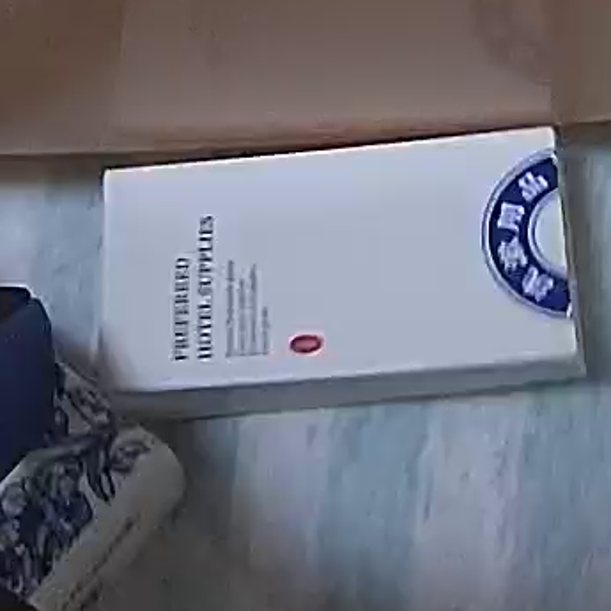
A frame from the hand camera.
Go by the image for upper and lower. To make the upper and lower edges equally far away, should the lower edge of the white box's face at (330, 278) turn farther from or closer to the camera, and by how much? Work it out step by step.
Normal (right, down, forward): (-0.21, -0.30, -0.93)
Result: turn it 19 degrees farther from the camera
